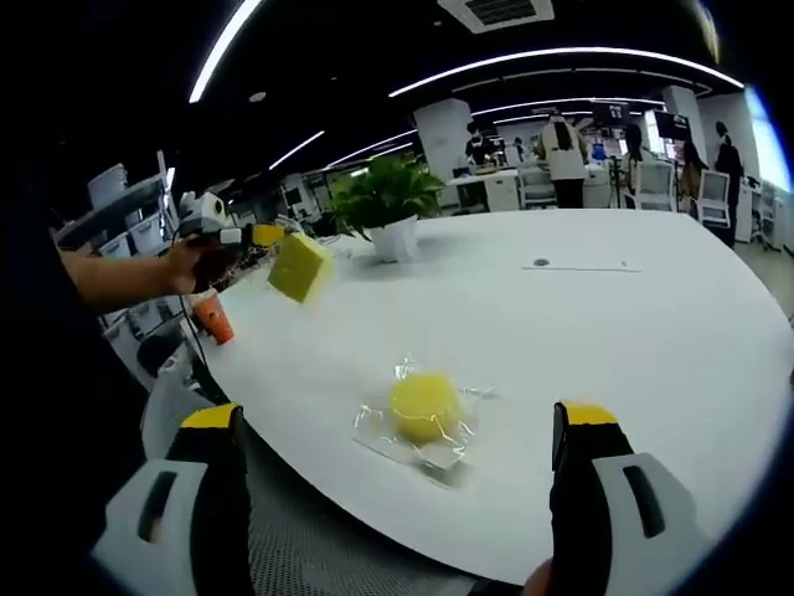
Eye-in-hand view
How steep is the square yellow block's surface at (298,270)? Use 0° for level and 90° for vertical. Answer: 75 degrees
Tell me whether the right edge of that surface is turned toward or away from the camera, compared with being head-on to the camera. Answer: toward the camera
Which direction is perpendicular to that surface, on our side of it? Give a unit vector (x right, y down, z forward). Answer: x=-0.13, y=0.21, z=-0.97
